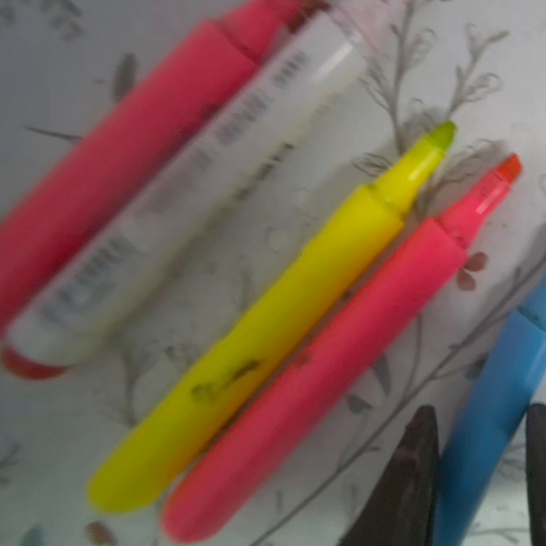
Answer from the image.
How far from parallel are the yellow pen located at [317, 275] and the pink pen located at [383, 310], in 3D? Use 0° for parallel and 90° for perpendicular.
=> 1 degree
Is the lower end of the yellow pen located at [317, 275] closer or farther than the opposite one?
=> farther
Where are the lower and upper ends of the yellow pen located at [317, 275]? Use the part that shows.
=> [104, 512] and [454, 124]
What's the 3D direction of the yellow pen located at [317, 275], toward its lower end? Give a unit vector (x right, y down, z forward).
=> (-0.60, 0.71, 0.37)
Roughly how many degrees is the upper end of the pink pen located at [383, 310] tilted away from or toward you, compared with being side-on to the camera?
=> toward me by 23 degrees
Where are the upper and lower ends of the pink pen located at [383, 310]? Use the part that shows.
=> [520, 160] and [172, 539]
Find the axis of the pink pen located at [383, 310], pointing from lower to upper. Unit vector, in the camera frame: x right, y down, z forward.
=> (0.60, -0.69, -0.39)
